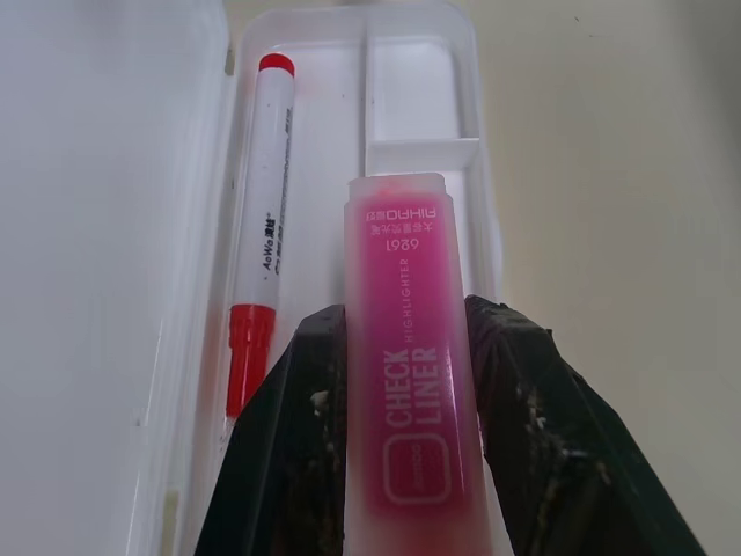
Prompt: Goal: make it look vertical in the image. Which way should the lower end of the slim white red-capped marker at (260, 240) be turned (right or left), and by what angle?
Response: Turn it right by 5 degrees

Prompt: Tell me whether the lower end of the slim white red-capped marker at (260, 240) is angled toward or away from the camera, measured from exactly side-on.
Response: Toward

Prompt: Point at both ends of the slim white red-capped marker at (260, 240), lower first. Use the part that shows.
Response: (244, 419) and (278, 53)

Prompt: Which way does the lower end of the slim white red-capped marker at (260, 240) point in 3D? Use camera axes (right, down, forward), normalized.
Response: [-0.01, 0.95, -0.31]

